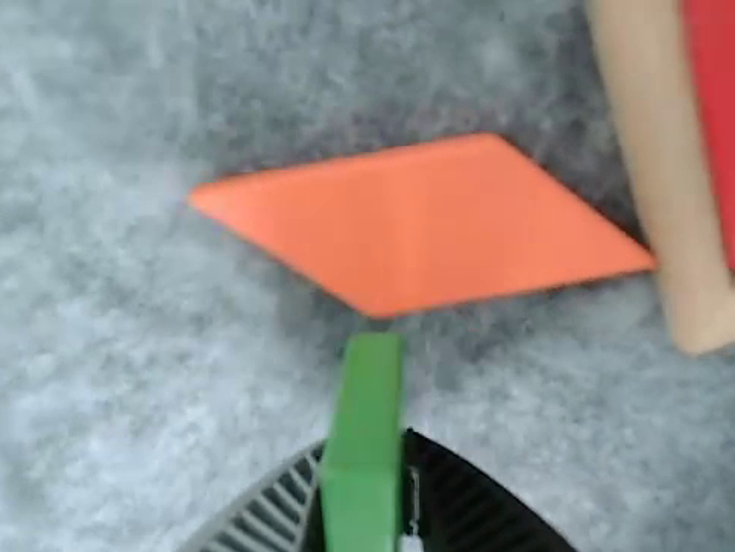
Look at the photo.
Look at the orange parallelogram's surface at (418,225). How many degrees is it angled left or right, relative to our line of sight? 0°
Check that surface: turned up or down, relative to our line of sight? down
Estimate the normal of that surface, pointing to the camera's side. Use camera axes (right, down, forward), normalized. (-0.07, 0.38, -0.92)
